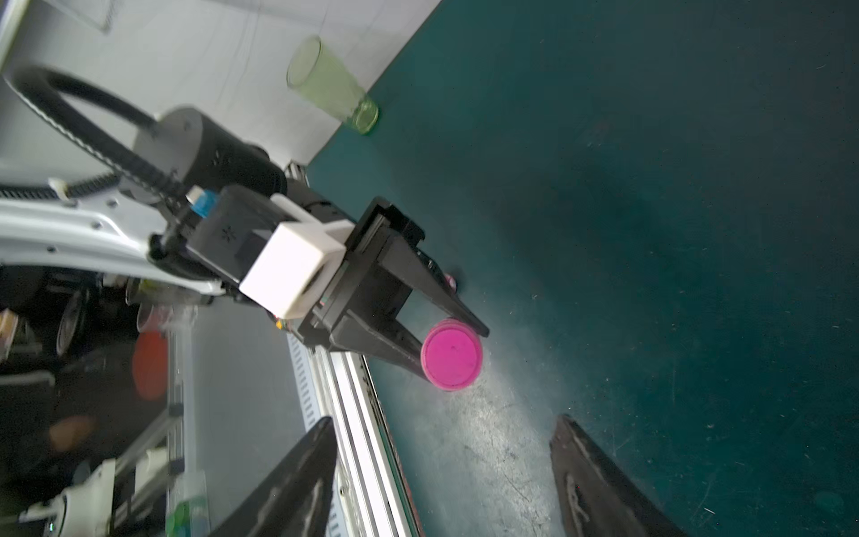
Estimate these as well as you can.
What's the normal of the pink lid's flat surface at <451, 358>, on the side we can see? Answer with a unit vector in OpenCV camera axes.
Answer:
[-0.07, -0.04, -1.00]
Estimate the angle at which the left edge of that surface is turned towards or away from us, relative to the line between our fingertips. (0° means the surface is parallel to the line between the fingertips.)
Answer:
Away by 2 degrees.
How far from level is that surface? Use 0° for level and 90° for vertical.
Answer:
31 degrees.
